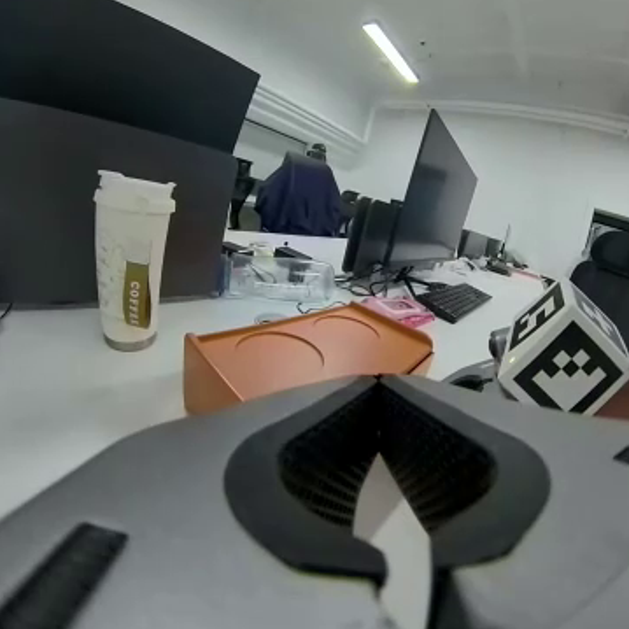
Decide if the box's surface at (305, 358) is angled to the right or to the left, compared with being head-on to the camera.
to the right
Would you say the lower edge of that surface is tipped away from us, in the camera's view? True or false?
false
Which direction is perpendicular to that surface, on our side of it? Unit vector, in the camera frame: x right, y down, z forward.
[0.19, -0.89, -0.41]
